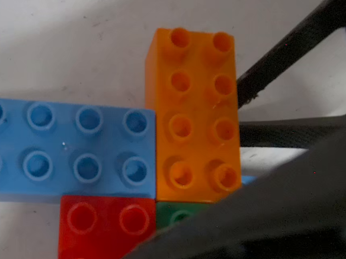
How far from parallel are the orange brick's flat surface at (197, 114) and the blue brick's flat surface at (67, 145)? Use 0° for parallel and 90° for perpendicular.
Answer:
3°.
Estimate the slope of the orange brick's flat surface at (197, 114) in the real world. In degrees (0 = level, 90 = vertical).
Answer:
3°.
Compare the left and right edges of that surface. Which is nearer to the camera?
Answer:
The left edge.
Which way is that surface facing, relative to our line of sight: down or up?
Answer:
Up.
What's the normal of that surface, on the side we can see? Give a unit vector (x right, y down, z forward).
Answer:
(0.36, -0.39, -0.85)
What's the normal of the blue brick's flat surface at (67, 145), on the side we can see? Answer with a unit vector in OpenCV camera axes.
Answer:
(0.31, -0.39, -0.87)
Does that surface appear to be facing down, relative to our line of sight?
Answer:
Nope.
